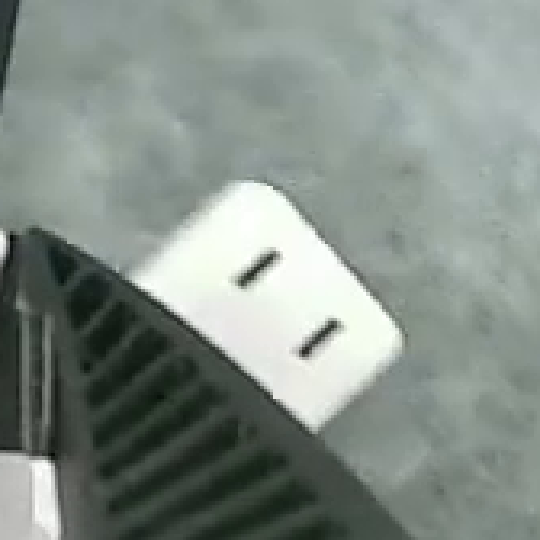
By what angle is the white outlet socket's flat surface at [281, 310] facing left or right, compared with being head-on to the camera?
17° right
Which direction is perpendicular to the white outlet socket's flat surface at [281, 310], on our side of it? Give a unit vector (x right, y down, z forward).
[0.29, 0.01, -0.96]
